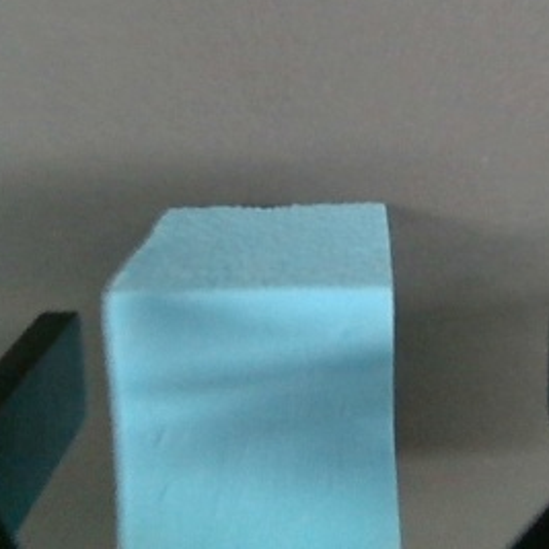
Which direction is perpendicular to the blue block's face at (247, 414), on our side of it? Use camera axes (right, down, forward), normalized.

[-0.06, 0.32, -0.95]

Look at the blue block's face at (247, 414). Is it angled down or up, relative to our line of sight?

Down

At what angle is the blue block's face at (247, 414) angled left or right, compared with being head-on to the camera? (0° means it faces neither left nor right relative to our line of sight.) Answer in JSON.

{"direction": "left", "degrees": 5}

